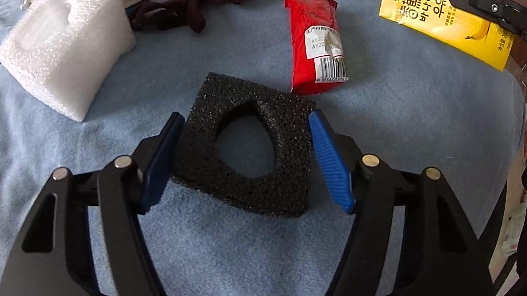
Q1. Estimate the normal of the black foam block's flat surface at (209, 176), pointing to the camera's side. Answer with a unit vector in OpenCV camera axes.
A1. x=0.16, y=-0.43, z=-0.89

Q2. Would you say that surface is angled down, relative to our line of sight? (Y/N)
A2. N

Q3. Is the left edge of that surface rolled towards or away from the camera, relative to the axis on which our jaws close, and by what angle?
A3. towards by 5 degrees

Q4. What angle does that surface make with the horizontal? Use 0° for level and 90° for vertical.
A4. 5 degrees

